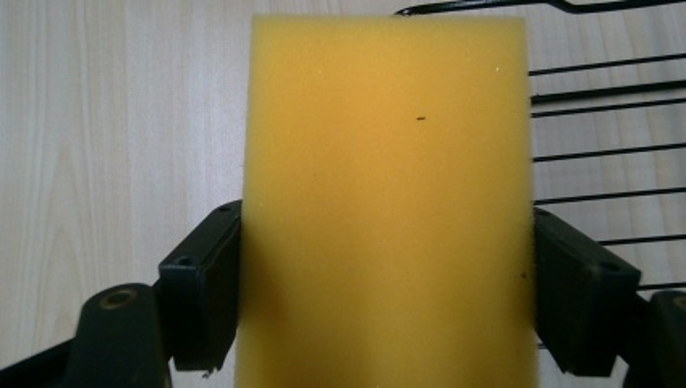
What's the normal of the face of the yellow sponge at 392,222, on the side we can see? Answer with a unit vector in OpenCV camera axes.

[0.00, -0.08, -1.00]

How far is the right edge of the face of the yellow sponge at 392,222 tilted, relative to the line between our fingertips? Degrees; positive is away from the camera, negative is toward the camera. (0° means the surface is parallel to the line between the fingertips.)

-1

